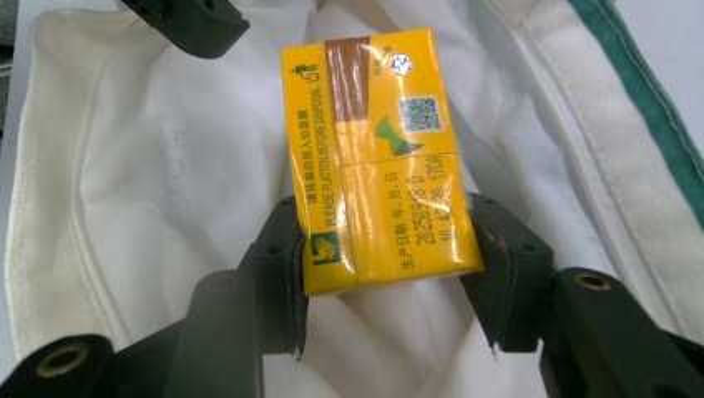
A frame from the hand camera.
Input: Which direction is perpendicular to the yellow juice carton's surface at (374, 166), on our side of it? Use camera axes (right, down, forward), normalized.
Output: [-0.03, -0.15, -0.99]
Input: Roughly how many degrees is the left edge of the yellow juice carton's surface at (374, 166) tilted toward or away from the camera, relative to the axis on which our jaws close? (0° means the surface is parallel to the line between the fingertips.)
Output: 2 deg away from the camera
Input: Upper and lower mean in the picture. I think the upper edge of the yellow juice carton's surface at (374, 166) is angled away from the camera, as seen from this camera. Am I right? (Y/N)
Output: Y
